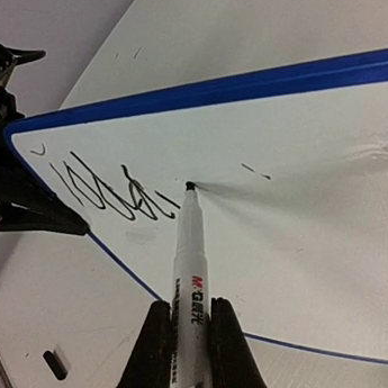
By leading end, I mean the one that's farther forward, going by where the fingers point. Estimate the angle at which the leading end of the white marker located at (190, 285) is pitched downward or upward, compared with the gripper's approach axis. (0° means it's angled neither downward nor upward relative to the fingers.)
Down by 3 degrees
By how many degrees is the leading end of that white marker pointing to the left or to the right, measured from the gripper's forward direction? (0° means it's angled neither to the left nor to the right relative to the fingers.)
Right by 1 degree
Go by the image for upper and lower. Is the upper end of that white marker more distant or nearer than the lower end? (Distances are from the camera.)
More distant
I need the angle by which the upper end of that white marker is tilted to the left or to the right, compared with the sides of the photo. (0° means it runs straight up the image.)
Right by 1 degree
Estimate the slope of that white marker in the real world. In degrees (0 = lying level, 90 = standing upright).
21 degrees
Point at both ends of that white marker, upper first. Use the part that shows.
(192, 182) and (188, 387)
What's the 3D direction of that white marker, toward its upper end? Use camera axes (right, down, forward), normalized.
(0.01, -0.56, 0.83)
